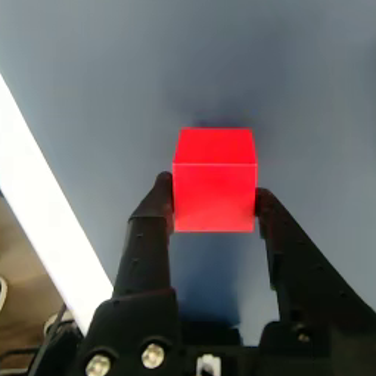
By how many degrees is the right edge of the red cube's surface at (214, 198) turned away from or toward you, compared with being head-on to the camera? toward me by 2 degrees
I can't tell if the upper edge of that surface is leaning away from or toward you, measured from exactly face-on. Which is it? toward me
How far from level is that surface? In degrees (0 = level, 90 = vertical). 8 degrees
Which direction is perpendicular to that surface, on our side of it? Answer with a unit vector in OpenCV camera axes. [-0.10, 0.49, -0.87]
